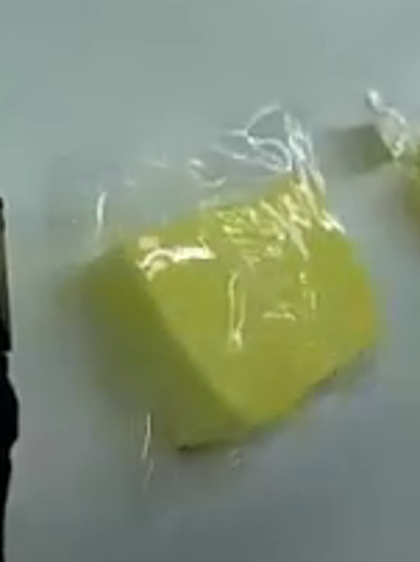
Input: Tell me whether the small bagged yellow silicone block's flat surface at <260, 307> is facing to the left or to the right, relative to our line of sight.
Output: Right.
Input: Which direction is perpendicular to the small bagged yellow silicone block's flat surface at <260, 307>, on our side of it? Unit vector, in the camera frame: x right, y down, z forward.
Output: [0.53, -0.24, -0.81]
